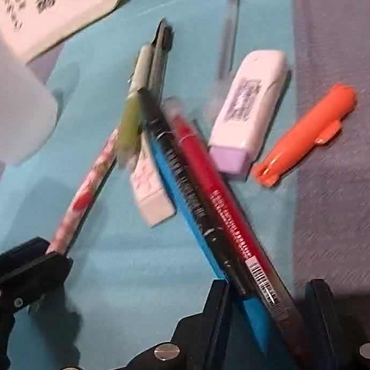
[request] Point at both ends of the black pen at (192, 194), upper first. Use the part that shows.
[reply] (140, 88) and (249, 298)
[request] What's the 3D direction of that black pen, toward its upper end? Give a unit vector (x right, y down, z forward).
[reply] (-0.37, -0.71, 0.59)
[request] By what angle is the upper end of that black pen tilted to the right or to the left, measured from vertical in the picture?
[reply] Left by 28°.
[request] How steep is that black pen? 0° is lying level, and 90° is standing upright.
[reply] 3°.
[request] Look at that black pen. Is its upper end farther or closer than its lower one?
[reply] Farther.
